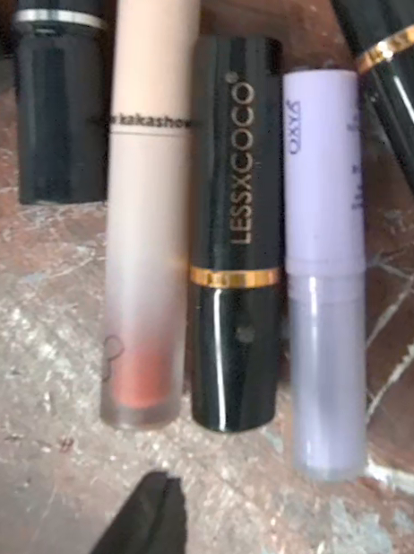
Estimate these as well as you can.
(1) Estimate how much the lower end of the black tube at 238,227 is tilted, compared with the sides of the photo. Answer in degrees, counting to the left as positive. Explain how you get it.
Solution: Ends: lower 236,433; upper 240,35
Result: 1
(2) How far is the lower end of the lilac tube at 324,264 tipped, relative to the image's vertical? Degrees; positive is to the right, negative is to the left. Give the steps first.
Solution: Ends: lower 336,480; upper 313,69
Result: 3
